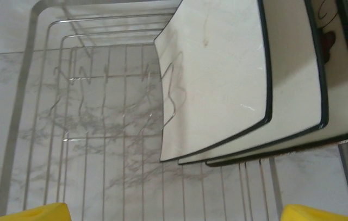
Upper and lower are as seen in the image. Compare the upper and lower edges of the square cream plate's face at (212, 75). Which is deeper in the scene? Upper.
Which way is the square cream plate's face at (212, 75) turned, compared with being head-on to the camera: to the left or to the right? Left.
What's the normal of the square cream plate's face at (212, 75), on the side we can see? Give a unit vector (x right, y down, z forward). [-0.91, -0.09, -0.40]
